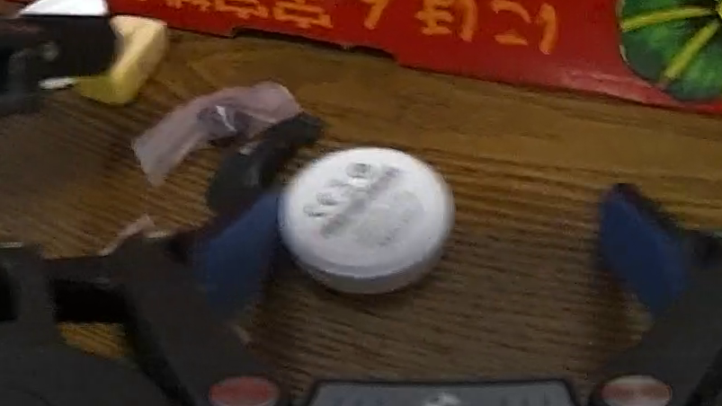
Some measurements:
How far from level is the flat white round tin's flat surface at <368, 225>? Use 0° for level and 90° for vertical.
8°
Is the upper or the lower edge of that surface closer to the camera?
the lower edge
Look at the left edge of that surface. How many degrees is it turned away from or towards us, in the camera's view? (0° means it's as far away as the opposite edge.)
away from us by 5°
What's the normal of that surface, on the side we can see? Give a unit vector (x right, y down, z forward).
(-0.09, -0.50, -0.86)
